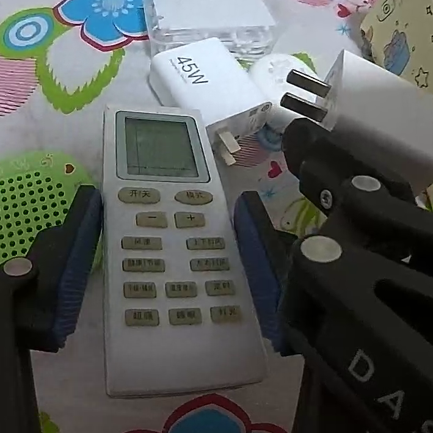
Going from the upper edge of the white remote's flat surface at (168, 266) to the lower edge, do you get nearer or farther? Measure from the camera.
Nearer
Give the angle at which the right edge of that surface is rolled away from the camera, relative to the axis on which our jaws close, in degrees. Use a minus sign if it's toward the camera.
4
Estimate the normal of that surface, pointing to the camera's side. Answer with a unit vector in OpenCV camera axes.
(0.20, -0.46, -0.87)
